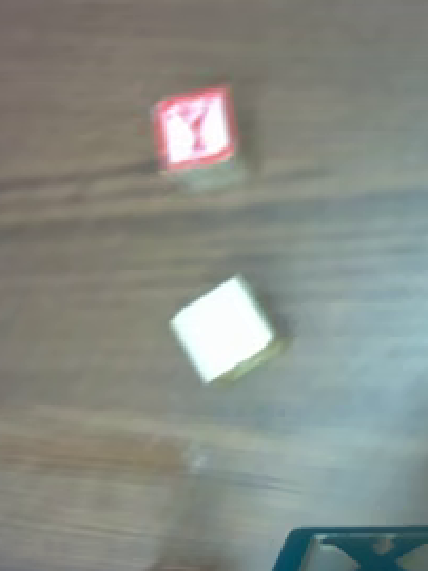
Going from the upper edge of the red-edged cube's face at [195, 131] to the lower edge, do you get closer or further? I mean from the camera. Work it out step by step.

Normal (right, down, forward): [-0.31, -0.14, -0.94]
Result: Closer.

